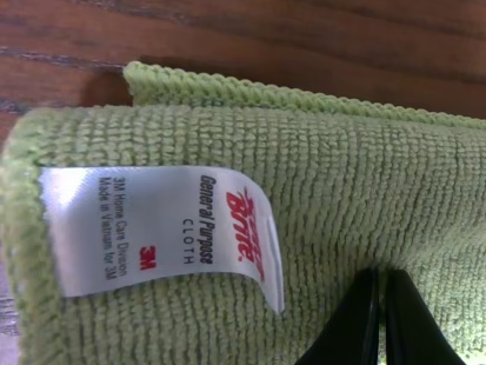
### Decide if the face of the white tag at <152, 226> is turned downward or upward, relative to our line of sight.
Down

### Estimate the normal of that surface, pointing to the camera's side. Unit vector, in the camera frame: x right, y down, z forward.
[0.02, 0.28, -0.96]

